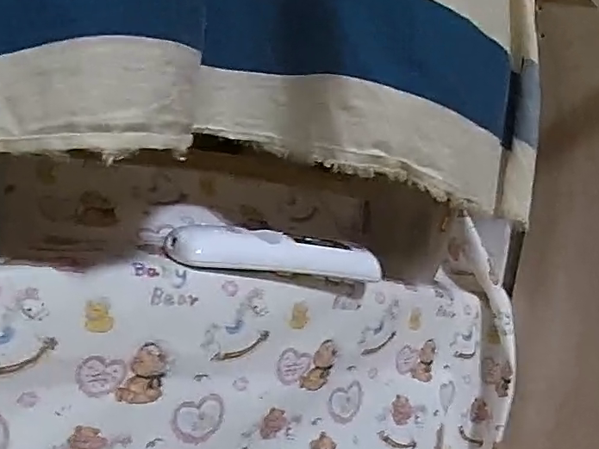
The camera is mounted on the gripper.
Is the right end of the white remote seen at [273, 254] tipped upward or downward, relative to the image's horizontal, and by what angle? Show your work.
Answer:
Ends: right [383, 271]; left [162, 244]
Result: 7° downward
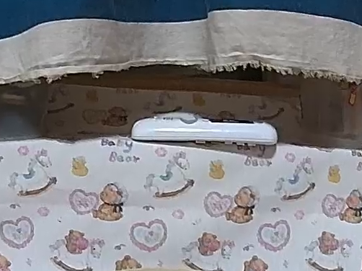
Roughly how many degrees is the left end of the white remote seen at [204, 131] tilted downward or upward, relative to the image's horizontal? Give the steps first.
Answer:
Ends: left [131, 127]; right [278, 138]
Result: 4° upward
